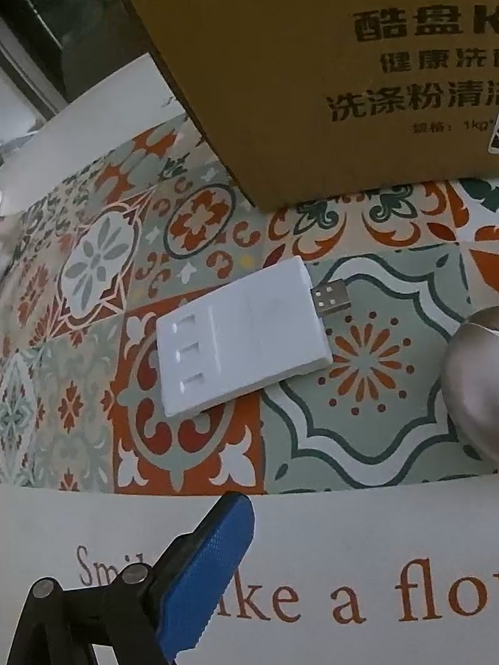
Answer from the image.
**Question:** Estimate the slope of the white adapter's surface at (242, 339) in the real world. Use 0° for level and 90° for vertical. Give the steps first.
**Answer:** Normal (right, down, forward): (-0.43, -0.33, -0.84)
Up: (-0.45, -0.35, -0.82)
Result: 2°

